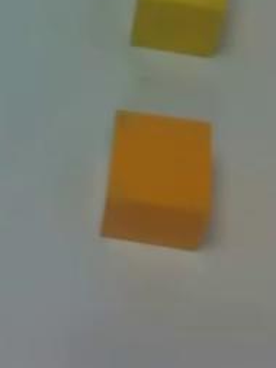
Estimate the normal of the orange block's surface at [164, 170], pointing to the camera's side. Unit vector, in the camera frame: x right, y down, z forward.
(0.10, -0.41, -0.91)
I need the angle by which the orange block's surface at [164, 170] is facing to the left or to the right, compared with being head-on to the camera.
to the right by 8°
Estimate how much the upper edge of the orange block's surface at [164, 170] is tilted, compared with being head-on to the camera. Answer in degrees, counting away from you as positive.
25
